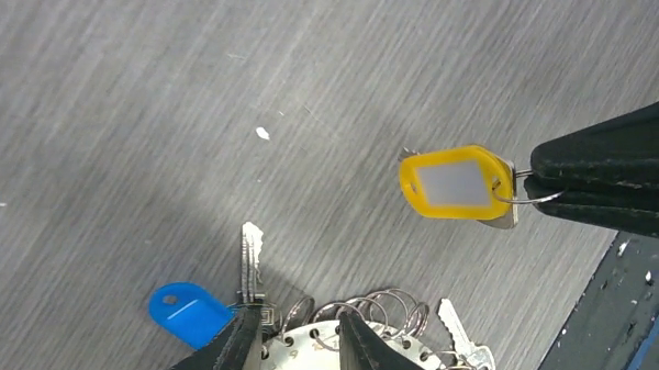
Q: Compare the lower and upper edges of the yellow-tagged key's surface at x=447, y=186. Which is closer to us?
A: Upper.
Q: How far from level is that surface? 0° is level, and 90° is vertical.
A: 88°.
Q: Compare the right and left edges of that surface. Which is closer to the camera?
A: Right.
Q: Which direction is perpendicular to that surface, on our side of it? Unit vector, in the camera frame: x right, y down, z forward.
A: (-0.85, 0.38, -0.37)
